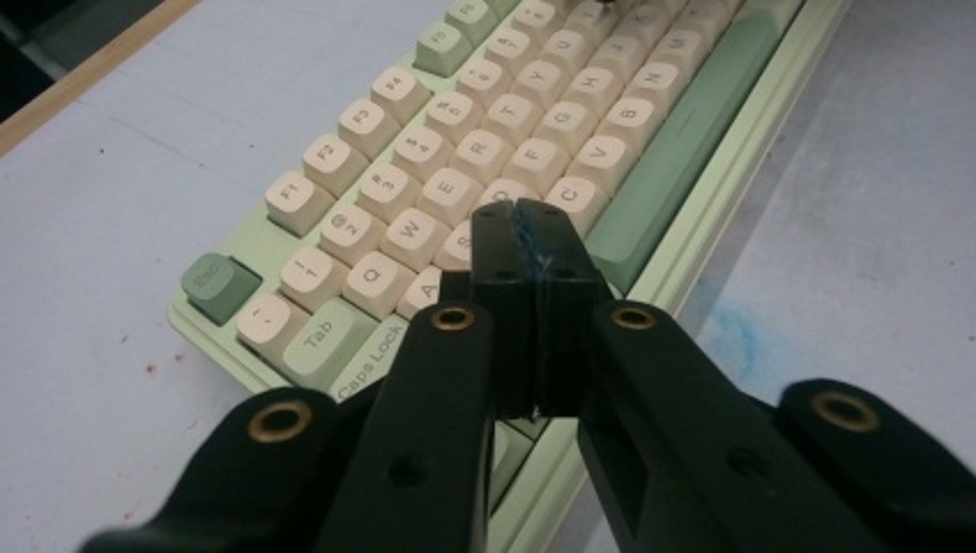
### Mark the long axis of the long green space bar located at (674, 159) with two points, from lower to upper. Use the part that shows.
(599, 278) and (766, 14)

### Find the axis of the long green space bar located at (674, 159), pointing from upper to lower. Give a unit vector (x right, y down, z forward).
[-0.56, 0.77, -0.31]

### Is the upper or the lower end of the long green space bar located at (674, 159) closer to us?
the lower end

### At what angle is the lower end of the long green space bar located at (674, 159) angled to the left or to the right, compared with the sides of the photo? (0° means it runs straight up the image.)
32° to the left

